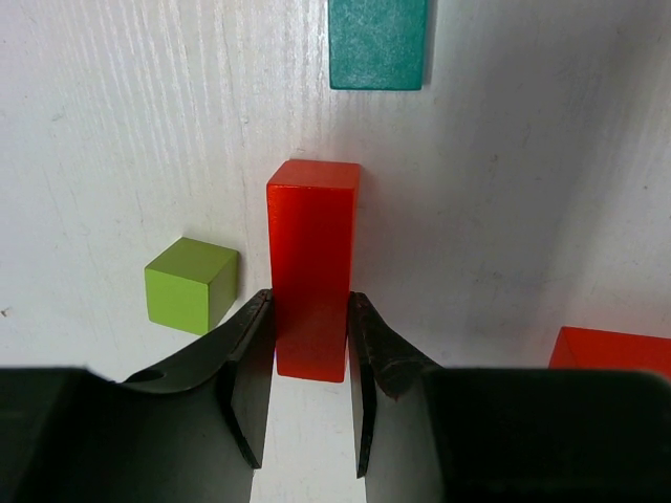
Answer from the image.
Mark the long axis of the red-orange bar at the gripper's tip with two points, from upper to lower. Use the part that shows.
<313, 160> and <309, 381>
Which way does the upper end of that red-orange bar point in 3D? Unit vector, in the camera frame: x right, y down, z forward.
(0.04, -0.87, -0.49)
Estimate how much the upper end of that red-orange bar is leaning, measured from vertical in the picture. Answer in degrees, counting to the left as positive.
-1
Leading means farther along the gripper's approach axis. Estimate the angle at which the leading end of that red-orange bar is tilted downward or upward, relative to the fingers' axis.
Up by 69°.
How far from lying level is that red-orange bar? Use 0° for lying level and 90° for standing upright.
0°.
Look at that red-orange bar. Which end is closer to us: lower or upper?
Upper.
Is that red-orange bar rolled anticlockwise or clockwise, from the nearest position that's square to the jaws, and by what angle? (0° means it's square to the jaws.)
Clockwise by 2°.
